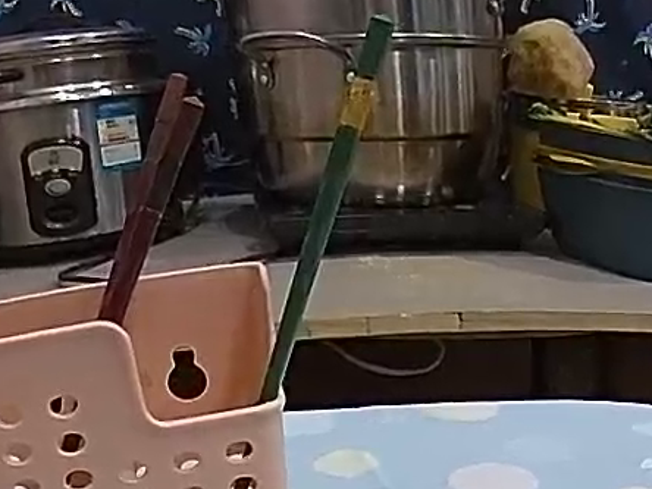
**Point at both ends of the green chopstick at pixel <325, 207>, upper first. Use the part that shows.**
<383, 15> and <267, 403>

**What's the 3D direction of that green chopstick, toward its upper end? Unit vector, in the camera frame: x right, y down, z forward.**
x=0.28, y=-0.93, z=-0.24

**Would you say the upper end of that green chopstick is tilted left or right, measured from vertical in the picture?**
right

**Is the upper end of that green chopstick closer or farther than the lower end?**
closer

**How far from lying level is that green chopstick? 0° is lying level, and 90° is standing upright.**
70°

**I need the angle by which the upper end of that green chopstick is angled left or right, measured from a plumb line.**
20° right

